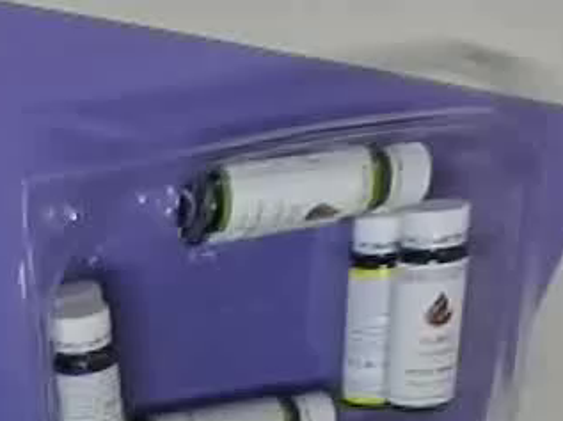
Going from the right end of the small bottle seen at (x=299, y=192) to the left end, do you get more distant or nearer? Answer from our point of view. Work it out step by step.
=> Ends: left (x=177, y=214); right (x=431, y=167)
Axis, right to left (right, down, forward): (-0.92, 0.12, -0.37)
Result: nearer
